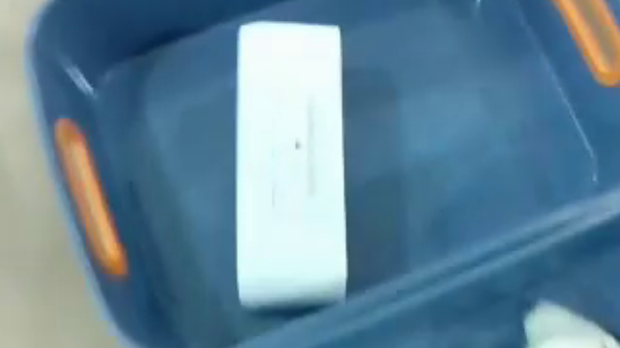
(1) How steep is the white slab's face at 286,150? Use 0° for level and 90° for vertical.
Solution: 2°
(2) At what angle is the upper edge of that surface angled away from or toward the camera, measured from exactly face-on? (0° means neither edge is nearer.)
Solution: 19° away
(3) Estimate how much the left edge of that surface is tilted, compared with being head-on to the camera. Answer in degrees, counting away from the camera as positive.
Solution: 3
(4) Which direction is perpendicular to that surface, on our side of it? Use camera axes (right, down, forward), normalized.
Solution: x=-0.02, y=-0.29, z=-0.96
